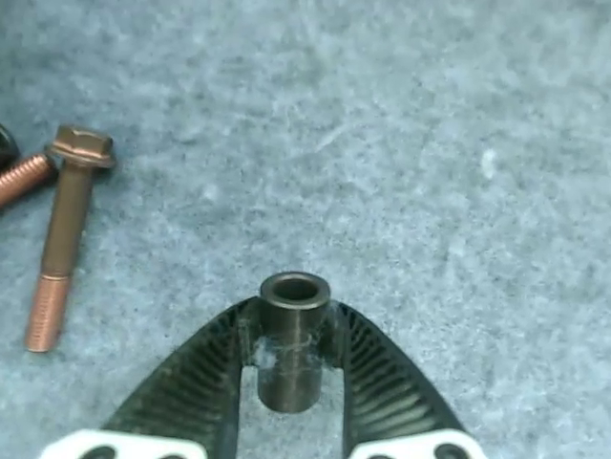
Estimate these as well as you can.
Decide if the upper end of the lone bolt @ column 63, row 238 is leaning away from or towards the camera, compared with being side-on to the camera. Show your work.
Ends: upper column 87, row 129; lower column 39, row 352
Axis, lower to upper (right, down, forward): [0.29, -0.94, -0.17]
Result: Towards.
